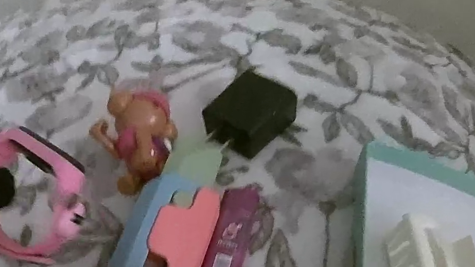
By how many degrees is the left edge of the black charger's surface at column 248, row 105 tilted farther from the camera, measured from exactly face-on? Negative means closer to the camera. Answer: 4
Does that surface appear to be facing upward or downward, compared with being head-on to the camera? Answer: Up.
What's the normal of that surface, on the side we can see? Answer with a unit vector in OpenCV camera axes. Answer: x=-0.07, y=-0.64, z=-0.77
